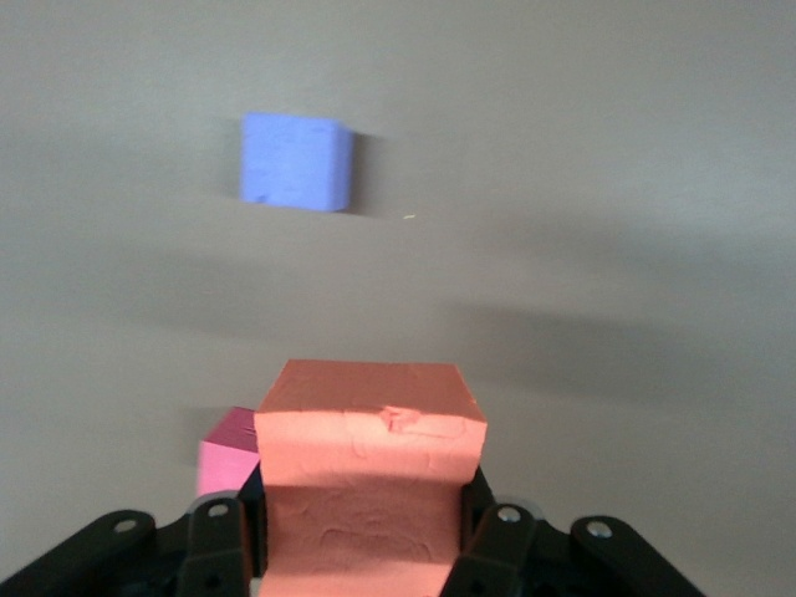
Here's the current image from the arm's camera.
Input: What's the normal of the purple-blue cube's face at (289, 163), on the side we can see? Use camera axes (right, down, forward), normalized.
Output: (-0.06, 0.29, -0.96)
